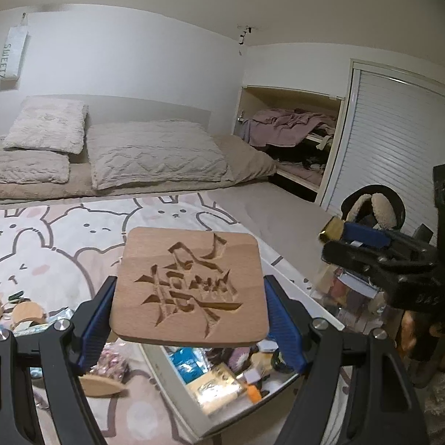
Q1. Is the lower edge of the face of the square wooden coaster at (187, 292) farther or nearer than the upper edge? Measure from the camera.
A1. nearer

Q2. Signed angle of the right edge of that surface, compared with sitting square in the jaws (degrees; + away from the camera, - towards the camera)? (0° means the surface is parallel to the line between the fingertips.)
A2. 4

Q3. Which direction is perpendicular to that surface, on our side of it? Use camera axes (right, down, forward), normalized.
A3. [0.19, -0.64, -0.74]

